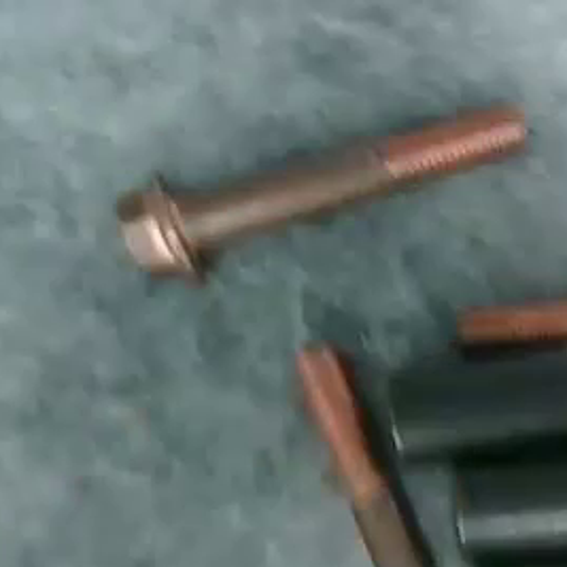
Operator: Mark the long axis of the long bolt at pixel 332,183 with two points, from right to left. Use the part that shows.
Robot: 524,124 and 127,247
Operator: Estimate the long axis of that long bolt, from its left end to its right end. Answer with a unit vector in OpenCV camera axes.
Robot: [0.94, -0.35, -0.04]
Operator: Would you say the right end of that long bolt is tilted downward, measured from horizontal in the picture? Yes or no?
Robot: no
